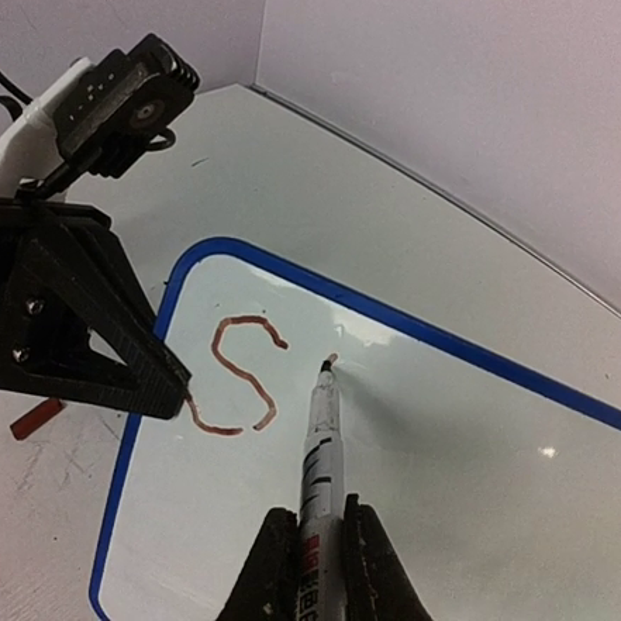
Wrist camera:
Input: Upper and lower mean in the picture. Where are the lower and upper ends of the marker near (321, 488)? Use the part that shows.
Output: (316, 620) and (326, 355)
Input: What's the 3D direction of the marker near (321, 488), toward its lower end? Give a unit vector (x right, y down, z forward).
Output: x=-0.04, y=0.39, z=-0.92
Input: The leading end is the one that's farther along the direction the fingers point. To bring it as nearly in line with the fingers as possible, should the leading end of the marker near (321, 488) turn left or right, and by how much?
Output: turn it left by 2 deg
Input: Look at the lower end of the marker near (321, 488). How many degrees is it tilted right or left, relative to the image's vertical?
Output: left by 2 deg
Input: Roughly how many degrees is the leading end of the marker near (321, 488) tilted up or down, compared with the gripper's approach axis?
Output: down by 6 deg
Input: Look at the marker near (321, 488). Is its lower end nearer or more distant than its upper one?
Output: nearer
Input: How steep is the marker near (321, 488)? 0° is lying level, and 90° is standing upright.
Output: 23 deg
